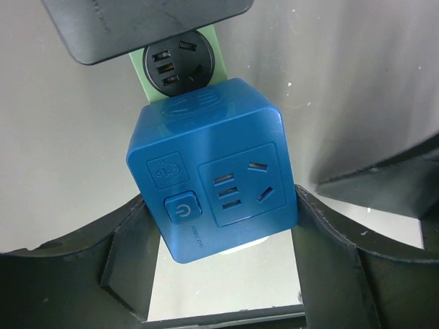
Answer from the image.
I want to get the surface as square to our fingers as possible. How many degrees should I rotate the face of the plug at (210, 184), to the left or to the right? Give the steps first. Normal (right, down, forward): [0.13, 0.40, -0.91]
Fingers: [0.02, -0.78, 0.62]
Result: turn it left by 11 degrees
